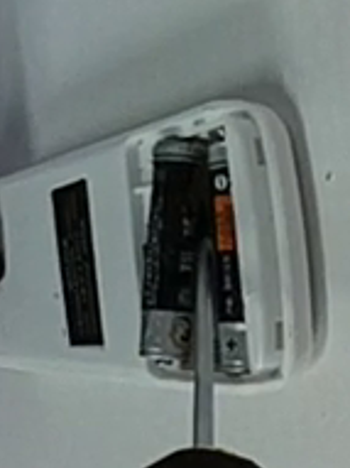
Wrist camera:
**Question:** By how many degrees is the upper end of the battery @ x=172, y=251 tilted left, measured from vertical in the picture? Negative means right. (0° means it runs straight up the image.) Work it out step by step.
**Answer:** Ends: upper x=182, y=136; lower x=163, y=367
Result: -5

